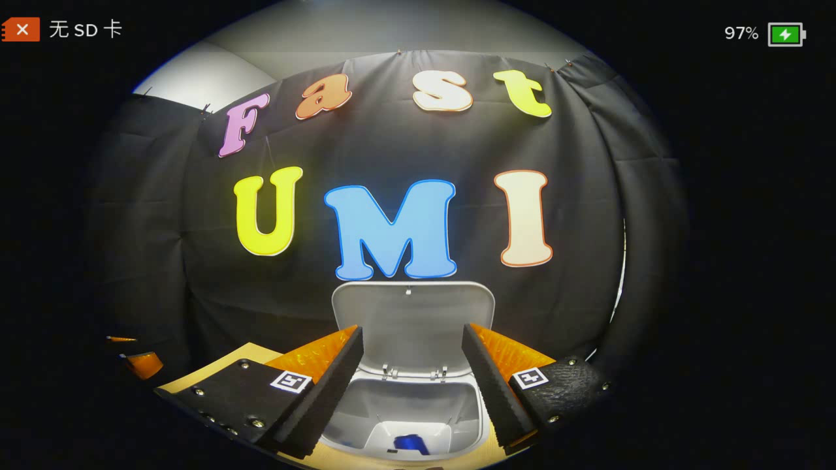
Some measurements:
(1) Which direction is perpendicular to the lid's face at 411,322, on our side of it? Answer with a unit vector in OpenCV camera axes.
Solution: (-0.06, 0.17, -0.98)
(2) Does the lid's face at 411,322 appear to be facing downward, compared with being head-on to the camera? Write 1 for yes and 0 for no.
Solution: 1
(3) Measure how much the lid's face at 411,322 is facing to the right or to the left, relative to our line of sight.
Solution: To the left by 7 degrees.
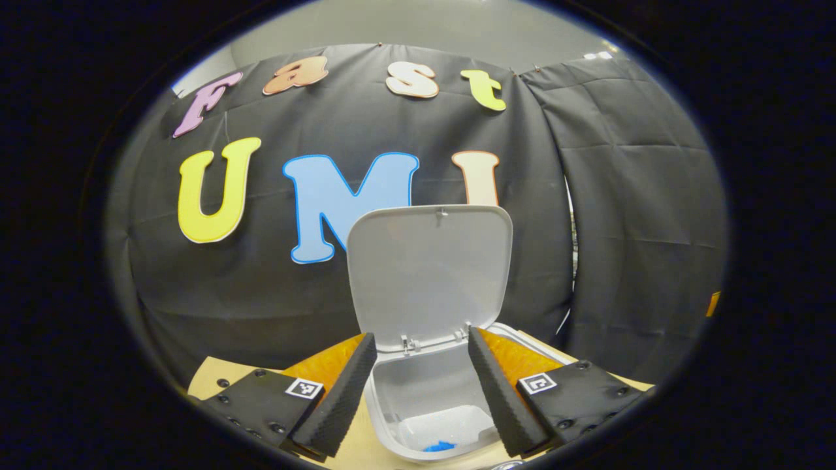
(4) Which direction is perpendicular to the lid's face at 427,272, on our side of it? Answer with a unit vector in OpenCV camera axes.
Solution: (0.30, 0.18, -0.94)
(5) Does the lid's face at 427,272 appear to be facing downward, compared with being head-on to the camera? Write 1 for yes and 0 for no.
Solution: 1
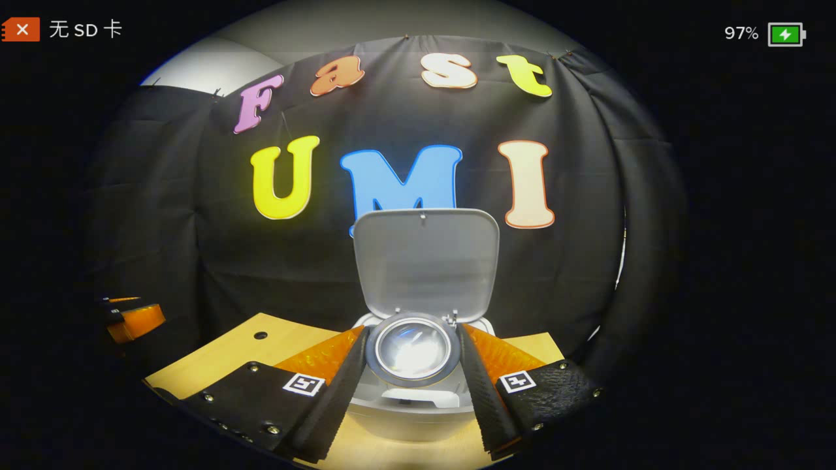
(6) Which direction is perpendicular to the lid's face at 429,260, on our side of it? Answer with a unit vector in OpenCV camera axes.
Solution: (-0.11, 0.26, -0.96)
